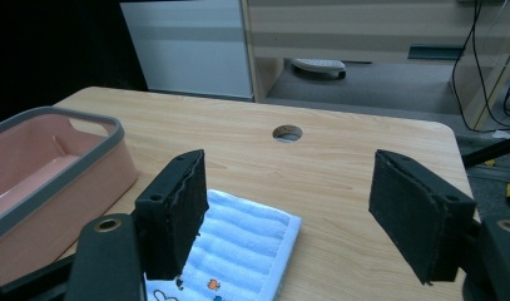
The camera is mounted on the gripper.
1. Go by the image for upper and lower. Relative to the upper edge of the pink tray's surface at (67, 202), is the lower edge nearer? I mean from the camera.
No
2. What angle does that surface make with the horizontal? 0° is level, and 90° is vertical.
84°
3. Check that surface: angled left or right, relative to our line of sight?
Right
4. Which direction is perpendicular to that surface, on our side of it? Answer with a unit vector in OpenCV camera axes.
(0.92, 0.25, -0.30)
